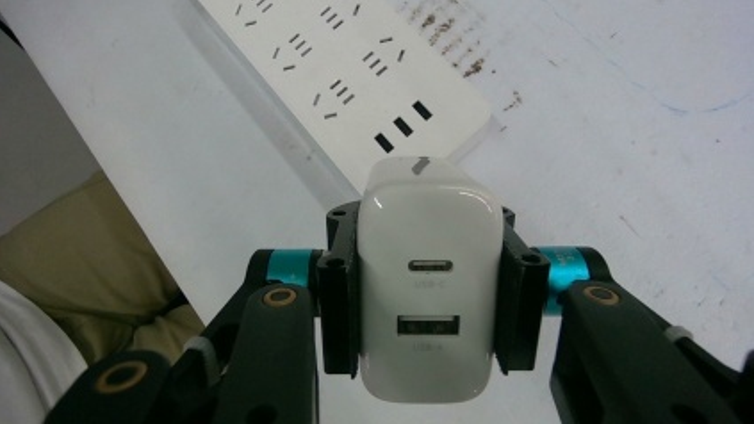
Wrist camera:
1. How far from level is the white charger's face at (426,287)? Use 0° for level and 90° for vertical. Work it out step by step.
Normal (right, down, forward): (-0.02, 0.21, -0.98)
Up: (-0.15, -0.15, -0.98)
Result: 22 deg.
